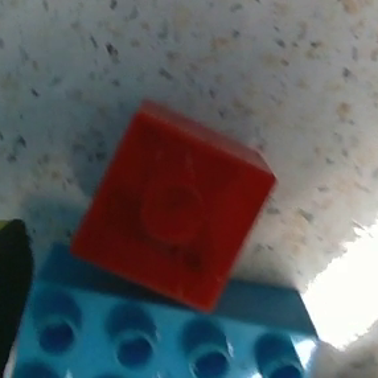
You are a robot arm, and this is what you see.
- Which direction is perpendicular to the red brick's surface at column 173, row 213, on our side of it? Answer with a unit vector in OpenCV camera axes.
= x=0.04, y=0.36, z=-0.93
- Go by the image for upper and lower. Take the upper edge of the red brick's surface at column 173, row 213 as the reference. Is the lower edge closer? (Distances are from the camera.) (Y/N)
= N
